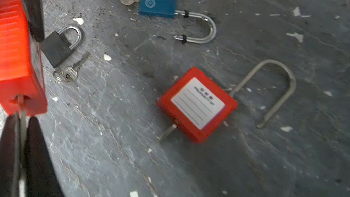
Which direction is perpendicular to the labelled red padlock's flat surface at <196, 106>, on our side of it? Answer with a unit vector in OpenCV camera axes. [0.22, -0.17, -0.96]
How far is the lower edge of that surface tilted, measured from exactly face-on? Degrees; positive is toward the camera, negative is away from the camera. 9
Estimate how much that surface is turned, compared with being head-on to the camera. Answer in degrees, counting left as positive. -16
